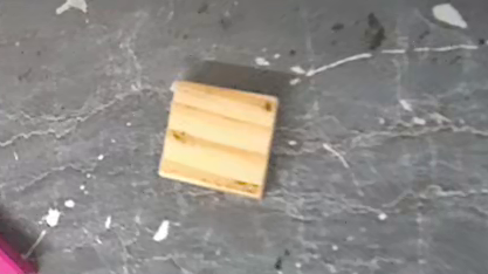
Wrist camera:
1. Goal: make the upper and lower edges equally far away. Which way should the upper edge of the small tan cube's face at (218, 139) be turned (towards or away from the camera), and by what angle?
turn it towards the camera by 6°
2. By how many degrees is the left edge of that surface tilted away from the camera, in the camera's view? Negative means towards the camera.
6
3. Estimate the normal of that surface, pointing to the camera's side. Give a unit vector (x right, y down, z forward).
[-0.07, -0.10, -0.99]
